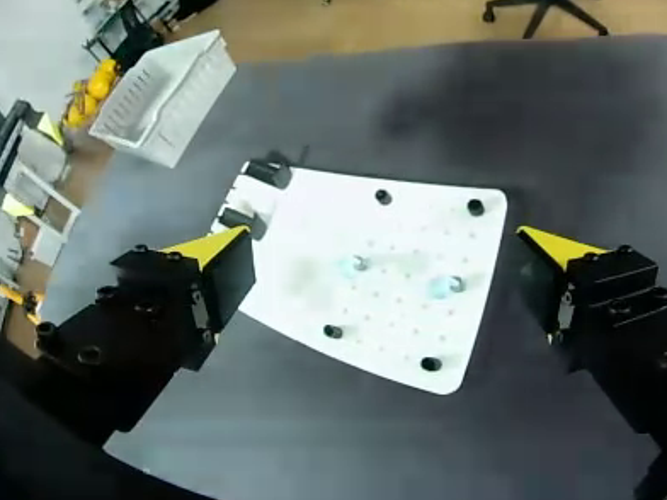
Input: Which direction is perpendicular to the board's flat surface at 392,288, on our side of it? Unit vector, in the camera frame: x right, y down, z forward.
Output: x=-0.50, y=-0.33, z=-0.80
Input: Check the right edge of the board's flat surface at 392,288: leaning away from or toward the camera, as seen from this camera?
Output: toward
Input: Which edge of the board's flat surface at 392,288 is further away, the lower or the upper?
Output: upper
